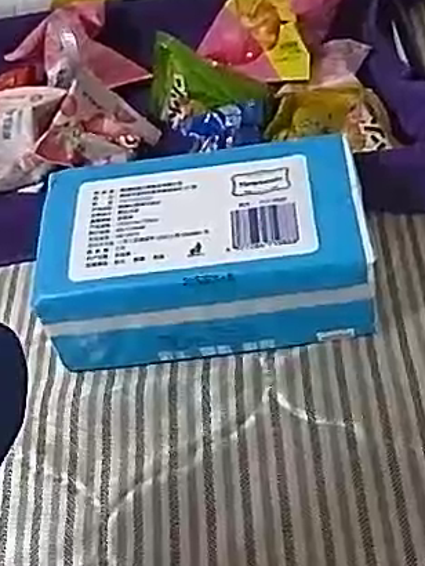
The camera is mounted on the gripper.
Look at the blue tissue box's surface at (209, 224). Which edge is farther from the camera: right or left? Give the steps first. Normal (right, down, forward): x=-0.18, y=-0.62, z=-0.77
Result: left
